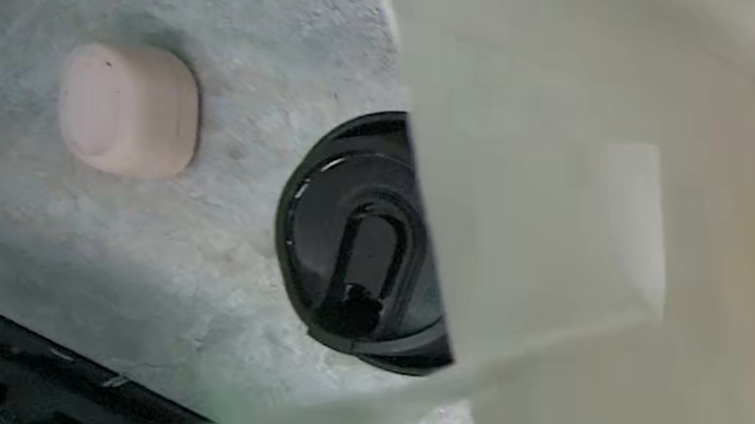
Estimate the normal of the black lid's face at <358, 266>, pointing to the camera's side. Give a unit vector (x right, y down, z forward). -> (-0.68, -0.02, -0.74)
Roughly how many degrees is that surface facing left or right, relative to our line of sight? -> left by 43 degrees
